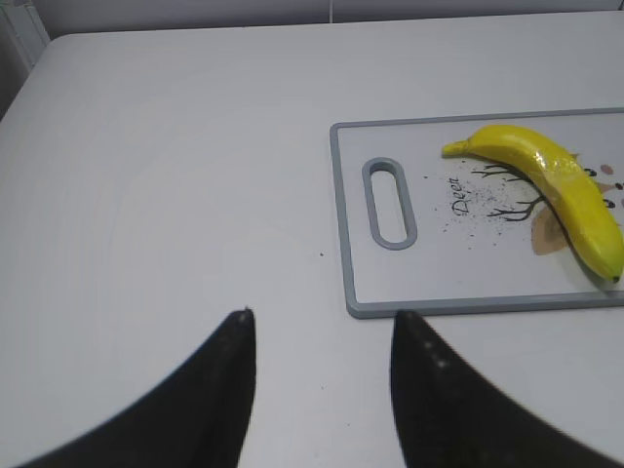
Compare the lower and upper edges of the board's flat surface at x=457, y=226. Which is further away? Upper
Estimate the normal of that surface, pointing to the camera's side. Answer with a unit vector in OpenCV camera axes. (-0.04, -0.61, -0.79)
